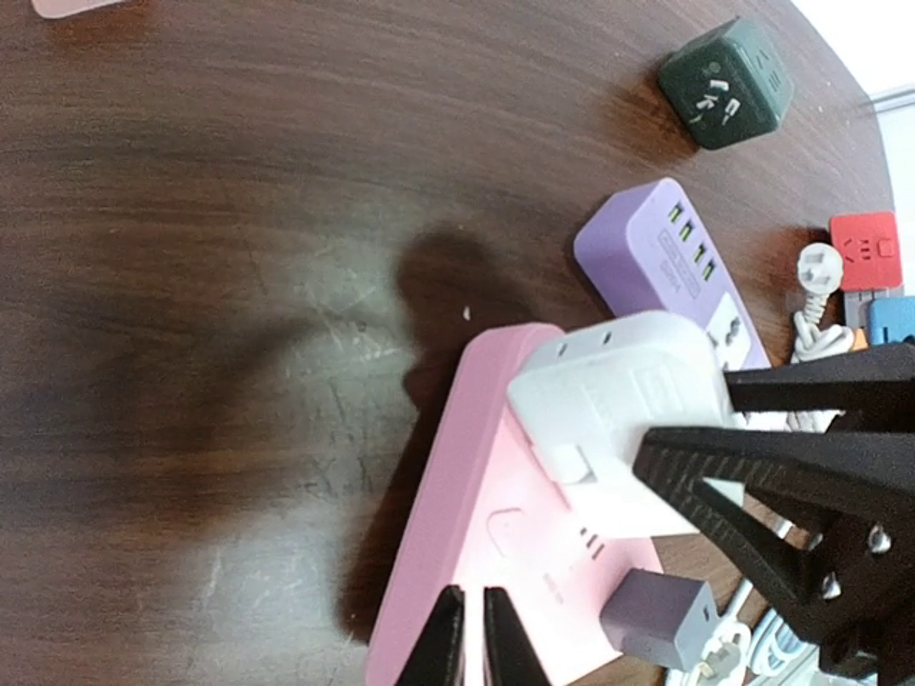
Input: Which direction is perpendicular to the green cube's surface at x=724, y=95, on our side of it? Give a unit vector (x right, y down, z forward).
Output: (-0.60, 0.71, -0.36)
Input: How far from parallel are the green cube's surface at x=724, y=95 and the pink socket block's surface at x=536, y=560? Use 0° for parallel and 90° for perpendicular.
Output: 86°
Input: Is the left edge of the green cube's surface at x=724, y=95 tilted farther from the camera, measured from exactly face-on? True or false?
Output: True
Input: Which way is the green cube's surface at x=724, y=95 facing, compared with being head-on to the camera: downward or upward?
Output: Downward
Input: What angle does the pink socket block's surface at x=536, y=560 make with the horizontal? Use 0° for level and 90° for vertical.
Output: 7°
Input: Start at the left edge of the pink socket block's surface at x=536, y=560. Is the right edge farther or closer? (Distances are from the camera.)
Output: Farther
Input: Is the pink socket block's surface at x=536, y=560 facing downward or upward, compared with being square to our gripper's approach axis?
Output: Upward
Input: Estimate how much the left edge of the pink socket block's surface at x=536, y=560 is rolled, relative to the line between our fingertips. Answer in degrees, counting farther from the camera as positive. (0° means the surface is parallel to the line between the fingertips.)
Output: -34
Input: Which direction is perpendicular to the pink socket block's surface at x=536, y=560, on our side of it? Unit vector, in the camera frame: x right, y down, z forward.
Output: (0.54, -0.07, -0.84)
